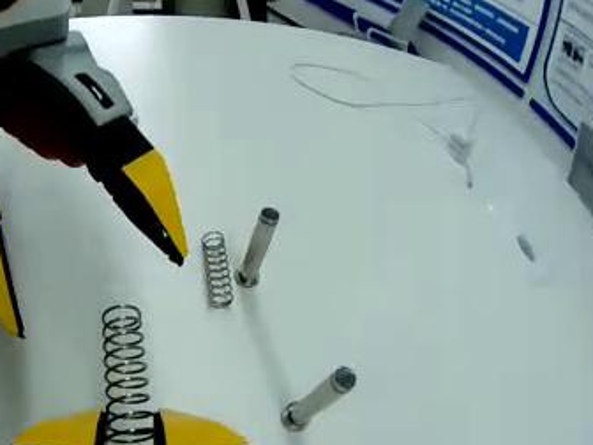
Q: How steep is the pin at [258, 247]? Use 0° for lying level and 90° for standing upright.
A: 90 deg.
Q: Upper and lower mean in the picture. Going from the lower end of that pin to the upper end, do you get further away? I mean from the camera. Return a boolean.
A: False
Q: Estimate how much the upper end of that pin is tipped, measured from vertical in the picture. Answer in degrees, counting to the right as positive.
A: 21
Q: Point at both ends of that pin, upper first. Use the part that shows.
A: [272, 207] and [242, 286]
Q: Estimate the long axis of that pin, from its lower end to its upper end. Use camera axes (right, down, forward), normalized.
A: (0.31, -0.70, -0.64)
